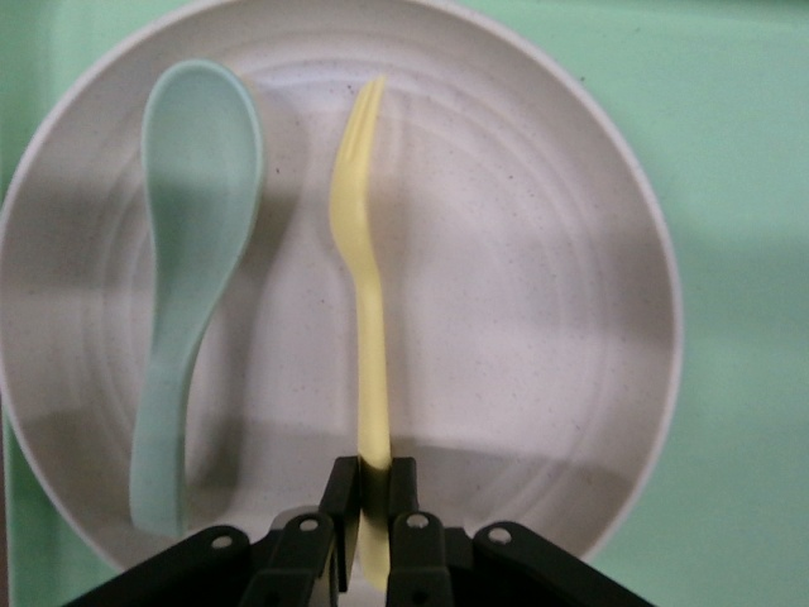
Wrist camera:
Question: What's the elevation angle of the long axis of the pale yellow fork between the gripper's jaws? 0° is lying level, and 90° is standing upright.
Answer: 5 degrees.

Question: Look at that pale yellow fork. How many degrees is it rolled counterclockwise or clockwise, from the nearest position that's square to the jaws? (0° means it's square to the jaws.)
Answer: CCW by 3 degrees.

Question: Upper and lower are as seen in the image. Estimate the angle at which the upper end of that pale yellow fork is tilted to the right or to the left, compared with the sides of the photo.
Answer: Left by 4 degrees.

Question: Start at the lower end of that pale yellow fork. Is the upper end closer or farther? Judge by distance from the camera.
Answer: Closer.

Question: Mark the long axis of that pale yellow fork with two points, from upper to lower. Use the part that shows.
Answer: (347, 76) and (385, 588)

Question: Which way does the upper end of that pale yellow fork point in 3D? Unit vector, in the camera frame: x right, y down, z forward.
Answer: x=-0.07, y=-1.00, z=-0.07

